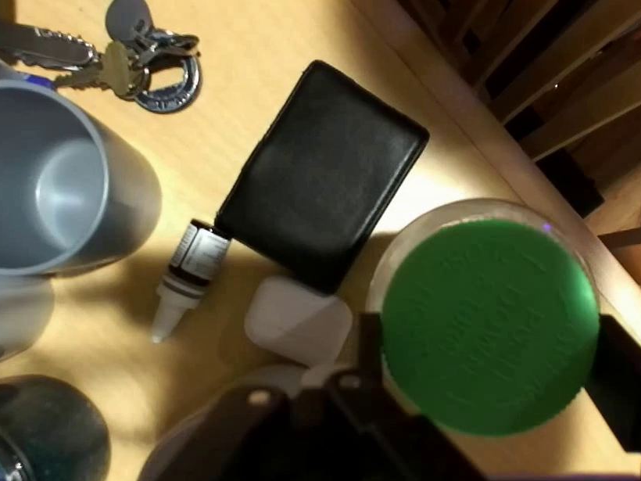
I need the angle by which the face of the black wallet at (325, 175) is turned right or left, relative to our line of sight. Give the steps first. Normal (right, down, forward): (-0.12, -0.02, -0.99)
Result: 7 deg left.
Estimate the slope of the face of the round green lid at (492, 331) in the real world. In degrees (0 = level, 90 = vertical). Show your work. Normal (right, down, forward): (-0.22, 0.04, -0.97)
Up: (-0.06, -0.03, -1.00)
Result: 10 deg.
